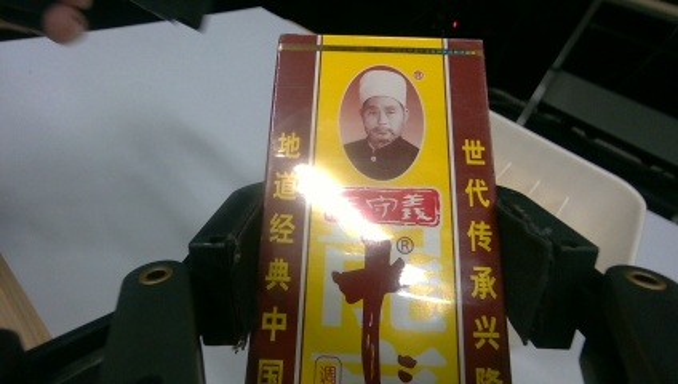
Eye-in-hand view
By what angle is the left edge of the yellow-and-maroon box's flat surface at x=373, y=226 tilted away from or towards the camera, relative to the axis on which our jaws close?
1° away
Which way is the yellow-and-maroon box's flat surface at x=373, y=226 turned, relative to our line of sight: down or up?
up
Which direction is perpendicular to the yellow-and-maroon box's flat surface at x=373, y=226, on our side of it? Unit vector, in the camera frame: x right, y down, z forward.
(0.00, -0.28, -0.96)
